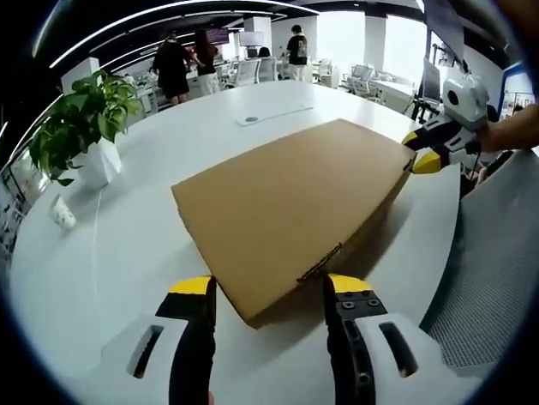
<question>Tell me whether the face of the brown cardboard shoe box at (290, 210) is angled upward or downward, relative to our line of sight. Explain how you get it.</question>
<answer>Normal (right, down, forward): x=-0.06, y=-0.68, z=-0.73
Result: Upward</answer>
